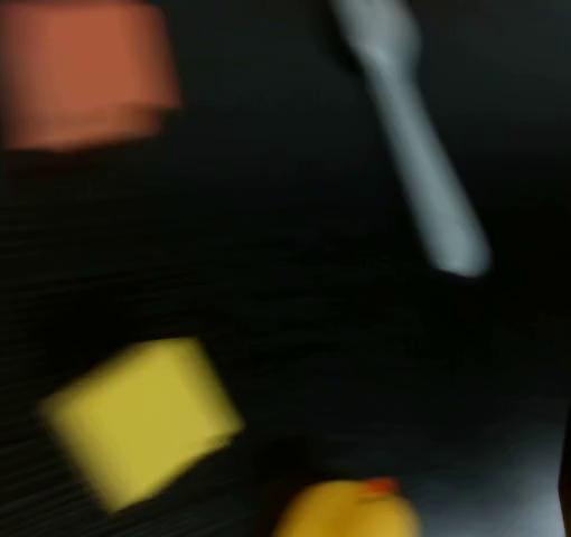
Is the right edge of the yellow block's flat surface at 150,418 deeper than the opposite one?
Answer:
Yep
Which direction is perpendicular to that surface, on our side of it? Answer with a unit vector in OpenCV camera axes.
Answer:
(0.42, -0.19, -0.89)
